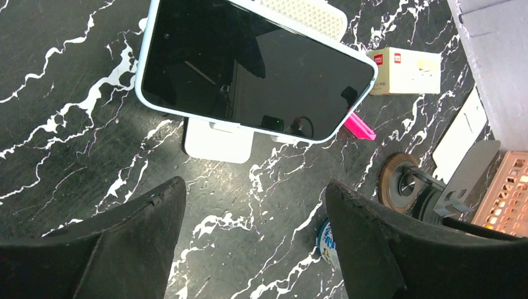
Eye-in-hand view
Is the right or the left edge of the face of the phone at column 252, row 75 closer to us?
left

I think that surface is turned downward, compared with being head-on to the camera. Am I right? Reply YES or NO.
YES

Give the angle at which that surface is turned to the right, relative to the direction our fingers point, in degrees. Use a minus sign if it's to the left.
16

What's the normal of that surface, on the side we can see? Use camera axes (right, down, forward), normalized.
x=0.29, y=0.67, z=-0.69

